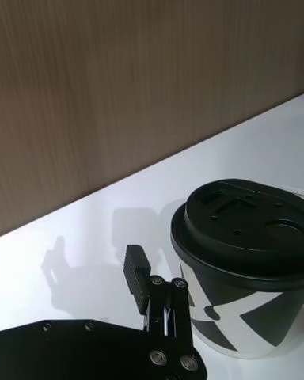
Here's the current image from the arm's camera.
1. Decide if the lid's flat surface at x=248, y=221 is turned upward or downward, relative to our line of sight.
Up.
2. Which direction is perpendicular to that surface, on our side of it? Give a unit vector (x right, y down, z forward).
x=0.01, y=-0.82, z=-0.57
